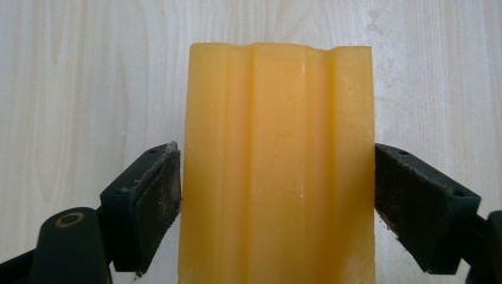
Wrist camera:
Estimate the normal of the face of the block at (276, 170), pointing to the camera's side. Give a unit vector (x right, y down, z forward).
(0.00, -0.10, -1.00)
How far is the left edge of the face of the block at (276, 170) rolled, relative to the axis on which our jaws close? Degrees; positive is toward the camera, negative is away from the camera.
0
